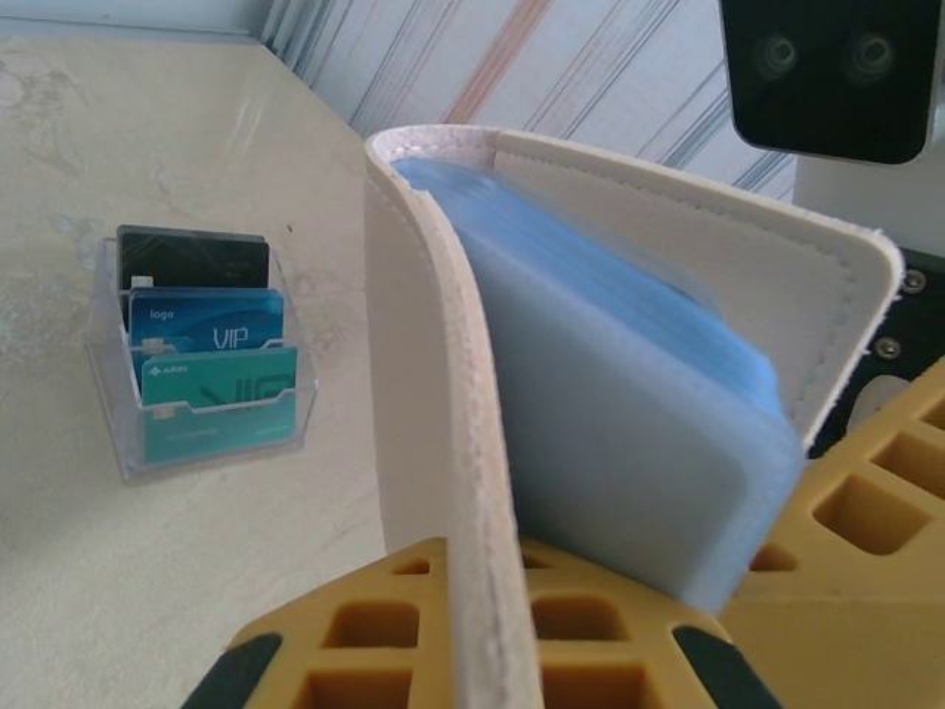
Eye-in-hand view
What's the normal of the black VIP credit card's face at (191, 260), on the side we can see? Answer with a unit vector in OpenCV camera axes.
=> [0.70, 0.05, -0.71]
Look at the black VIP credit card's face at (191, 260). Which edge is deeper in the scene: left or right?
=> the right edge
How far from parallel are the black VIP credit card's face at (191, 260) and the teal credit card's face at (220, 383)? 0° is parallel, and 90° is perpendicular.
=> 5 deg
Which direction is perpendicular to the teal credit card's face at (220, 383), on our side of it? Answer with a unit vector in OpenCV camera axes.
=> [0.74, -0.01, -0.67]
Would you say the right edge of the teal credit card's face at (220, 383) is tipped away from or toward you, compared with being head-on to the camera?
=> away from me
